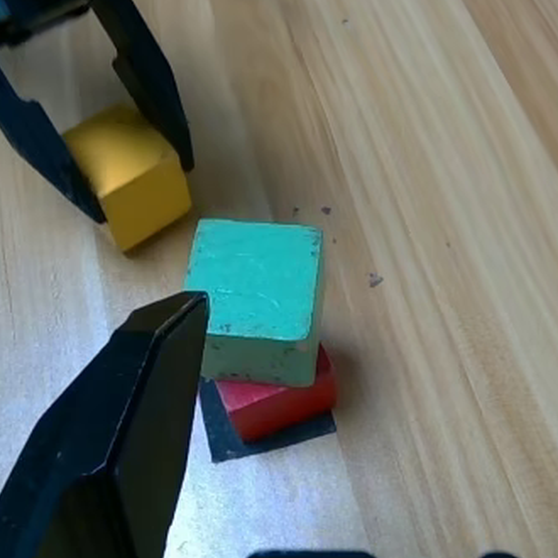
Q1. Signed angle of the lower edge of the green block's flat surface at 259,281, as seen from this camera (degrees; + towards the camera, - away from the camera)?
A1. 29

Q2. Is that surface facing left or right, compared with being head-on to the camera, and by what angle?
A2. left by 6 deg

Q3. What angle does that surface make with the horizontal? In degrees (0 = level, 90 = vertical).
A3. 2 deg

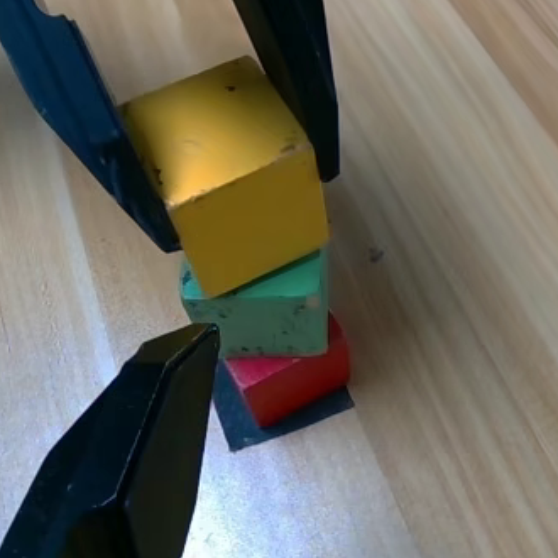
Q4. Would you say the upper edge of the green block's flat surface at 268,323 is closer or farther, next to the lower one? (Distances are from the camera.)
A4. closer

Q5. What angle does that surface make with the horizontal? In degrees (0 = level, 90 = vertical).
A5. 87 deg

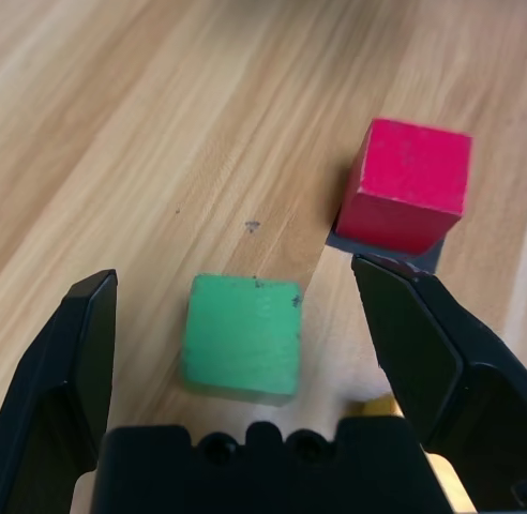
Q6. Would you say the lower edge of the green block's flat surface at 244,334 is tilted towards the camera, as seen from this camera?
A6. yes

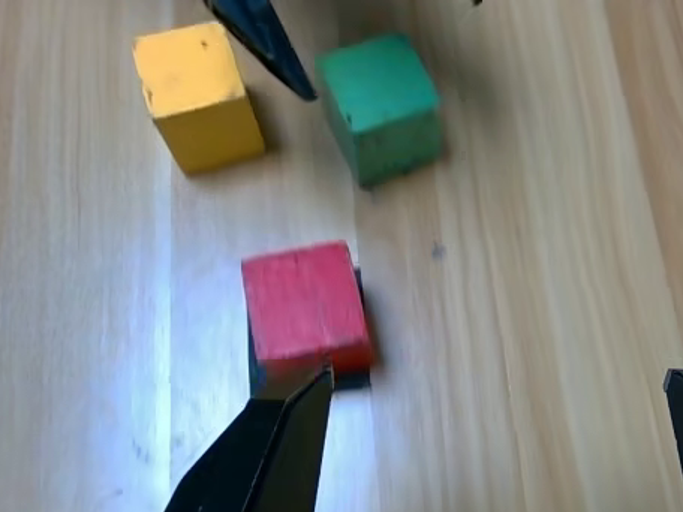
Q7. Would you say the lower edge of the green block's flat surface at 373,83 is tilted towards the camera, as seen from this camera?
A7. yes

